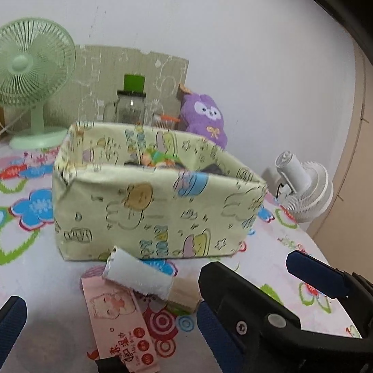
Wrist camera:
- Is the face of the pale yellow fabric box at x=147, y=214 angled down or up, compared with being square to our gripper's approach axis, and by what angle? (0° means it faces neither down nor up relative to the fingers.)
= down by 30°
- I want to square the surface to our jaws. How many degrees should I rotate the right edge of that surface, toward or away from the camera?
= turn it toward the camera by 6°
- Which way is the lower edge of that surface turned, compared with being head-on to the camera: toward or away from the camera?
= away from the camera
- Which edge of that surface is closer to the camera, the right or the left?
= the left edge
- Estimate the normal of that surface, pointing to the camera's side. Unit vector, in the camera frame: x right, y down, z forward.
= (0.37, 0.52, -0.77)
